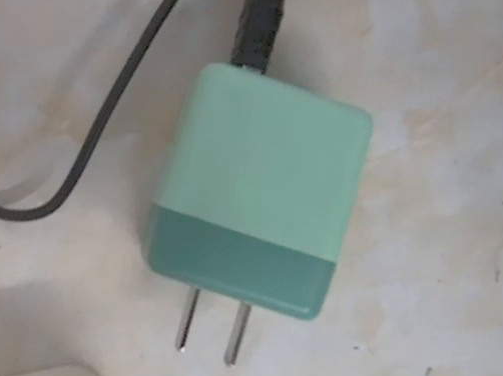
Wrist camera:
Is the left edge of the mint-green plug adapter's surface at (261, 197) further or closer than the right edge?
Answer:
closer
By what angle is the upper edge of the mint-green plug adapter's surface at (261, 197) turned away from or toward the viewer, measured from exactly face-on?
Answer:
toward by 3°
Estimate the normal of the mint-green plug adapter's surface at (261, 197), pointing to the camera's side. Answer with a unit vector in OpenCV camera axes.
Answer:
[0.20, 0.05, -0.98]
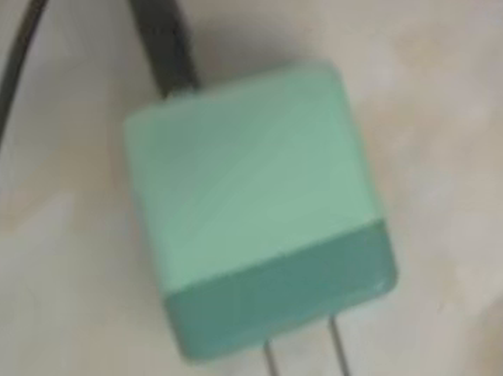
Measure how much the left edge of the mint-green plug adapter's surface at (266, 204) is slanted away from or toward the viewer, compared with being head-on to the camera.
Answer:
0°
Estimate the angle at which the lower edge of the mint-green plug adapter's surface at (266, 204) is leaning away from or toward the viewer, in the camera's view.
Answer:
toward by 2°
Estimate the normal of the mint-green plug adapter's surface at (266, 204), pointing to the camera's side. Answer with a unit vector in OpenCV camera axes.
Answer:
[-0.02, -0.05, -1.00]
